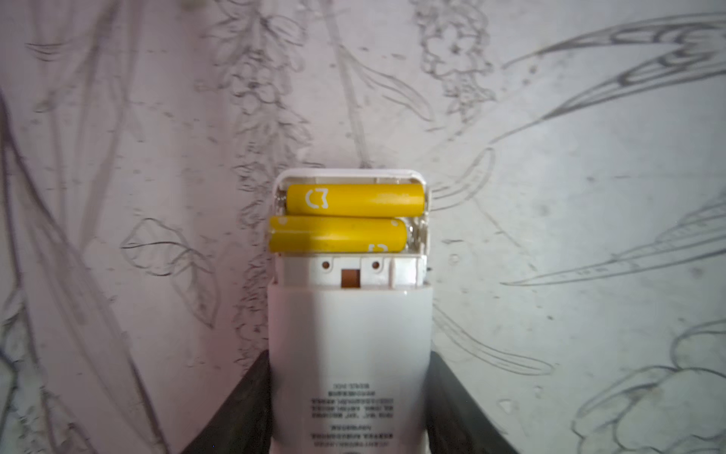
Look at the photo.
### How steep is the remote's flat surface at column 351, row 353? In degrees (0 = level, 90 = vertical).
14 degrees

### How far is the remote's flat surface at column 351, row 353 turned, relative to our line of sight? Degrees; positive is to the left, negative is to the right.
-3

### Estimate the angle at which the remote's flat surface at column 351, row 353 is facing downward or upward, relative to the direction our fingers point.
24 degrees upward

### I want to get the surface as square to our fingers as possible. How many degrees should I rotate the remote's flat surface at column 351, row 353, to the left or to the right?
Turn it 2 degrees to the left

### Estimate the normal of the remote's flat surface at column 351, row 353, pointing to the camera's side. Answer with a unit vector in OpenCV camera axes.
x=0.09, y=0.06, z=-0.99

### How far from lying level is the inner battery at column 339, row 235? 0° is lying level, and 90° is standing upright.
15 degrees

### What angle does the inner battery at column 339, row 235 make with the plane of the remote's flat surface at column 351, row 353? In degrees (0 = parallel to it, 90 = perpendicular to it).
2 degrees

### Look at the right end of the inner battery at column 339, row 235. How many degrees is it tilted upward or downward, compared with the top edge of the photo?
0 degrees

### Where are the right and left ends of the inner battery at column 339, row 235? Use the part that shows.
column 407, row 235 and column 269, row 235

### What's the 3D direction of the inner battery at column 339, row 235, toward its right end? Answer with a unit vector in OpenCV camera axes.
x=0.99, y=0.00, z=0.13

